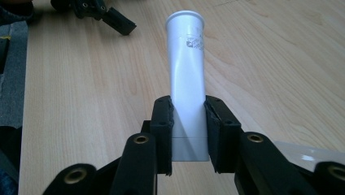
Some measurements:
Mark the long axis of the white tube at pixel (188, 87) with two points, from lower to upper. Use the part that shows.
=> (192, 161) and (183, 10)
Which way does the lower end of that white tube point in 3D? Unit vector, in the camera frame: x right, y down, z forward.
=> x=0.05, y=0.99, z=-0.14
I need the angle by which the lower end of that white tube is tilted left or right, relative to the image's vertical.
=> right by 3 degrees
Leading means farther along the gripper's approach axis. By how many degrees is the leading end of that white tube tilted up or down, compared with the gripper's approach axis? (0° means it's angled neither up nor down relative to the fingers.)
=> up by 64 degrees
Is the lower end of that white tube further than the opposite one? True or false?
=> false
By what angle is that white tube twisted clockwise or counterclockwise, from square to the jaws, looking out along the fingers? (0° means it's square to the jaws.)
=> counterclockwise by 3 degrees
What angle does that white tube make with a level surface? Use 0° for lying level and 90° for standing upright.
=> 21 degrees
